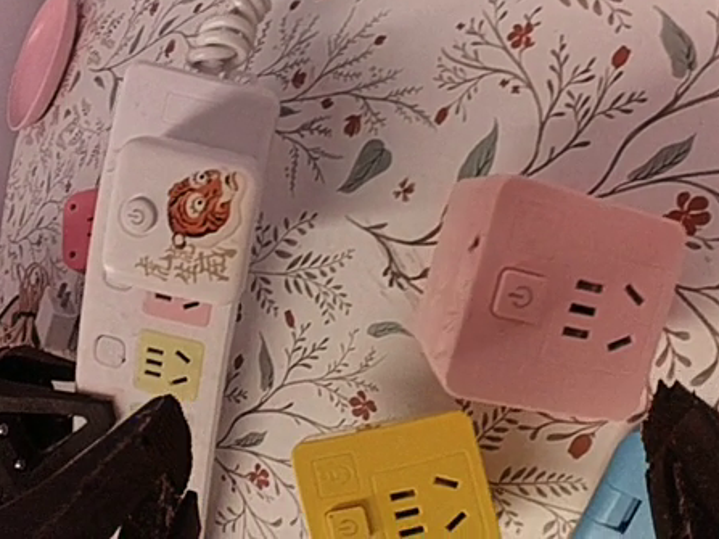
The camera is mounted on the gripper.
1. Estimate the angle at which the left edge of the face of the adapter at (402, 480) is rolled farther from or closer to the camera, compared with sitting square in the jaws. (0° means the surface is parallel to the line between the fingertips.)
9° closer
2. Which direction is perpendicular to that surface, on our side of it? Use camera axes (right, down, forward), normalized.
(0.05, -0.25, -0.97)
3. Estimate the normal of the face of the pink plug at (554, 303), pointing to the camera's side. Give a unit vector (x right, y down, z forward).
(-0.05, 0.17, -0.98)
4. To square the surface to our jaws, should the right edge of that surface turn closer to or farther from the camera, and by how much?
turn it 3° closer to the camera
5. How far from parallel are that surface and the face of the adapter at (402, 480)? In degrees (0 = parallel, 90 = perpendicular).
25°
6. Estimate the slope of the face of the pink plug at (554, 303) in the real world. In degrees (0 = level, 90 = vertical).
38°
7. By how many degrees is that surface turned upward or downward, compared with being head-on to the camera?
14° down
